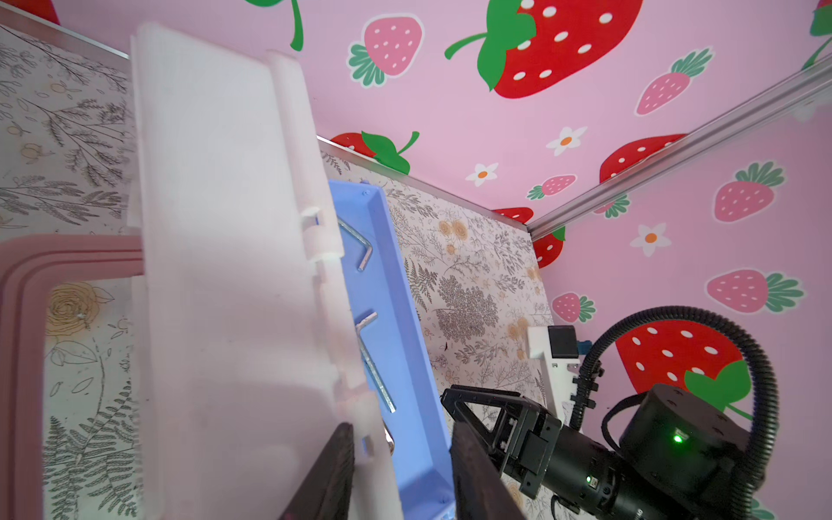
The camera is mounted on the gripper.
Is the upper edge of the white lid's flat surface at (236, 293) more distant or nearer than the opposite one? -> More distant.
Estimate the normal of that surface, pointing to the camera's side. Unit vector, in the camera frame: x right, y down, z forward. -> [0.51, -0.34, -0.79]
